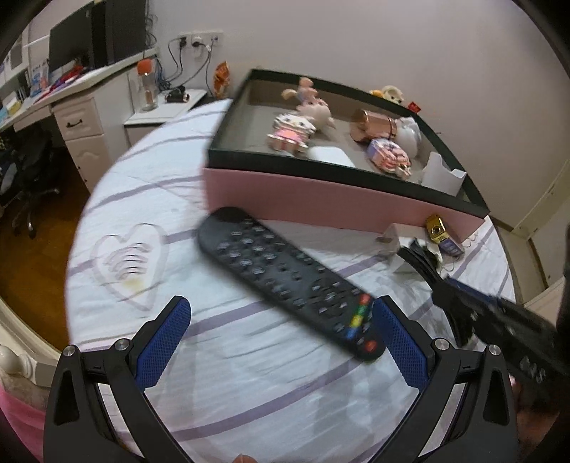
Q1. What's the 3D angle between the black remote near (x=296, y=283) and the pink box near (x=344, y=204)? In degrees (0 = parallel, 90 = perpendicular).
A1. 34°

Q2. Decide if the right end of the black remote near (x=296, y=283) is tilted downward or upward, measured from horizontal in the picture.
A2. downward

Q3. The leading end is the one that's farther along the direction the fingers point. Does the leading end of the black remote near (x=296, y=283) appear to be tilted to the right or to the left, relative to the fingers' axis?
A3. to the left

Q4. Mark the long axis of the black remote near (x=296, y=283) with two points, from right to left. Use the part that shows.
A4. (x=388, y=344) and (x=206, y=216)

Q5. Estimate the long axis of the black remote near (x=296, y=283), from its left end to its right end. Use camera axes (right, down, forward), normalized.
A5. x=0.81, y=0.56, z=-0.16

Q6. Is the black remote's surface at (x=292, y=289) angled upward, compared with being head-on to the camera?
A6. yes

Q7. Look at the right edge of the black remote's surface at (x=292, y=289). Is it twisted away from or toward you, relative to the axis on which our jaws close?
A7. away from me

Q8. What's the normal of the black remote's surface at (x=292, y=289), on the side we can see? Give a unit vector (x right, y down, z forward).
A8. x=0.22, y=-0.55, z=-0.80

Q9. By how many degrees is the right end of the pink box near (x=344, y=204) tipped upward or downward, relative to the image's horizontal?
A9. downward by 6°

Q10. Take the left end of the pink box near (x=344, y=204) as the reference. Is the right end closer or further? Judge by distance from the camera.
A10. further

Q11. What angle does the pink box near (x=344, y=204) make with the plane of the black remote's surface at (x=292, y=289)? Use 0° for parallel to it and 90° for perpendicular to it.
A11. 6°

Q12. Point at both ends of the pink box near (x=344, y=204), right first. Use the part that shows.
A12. (x=483, y=225) and (x=200, y=194)

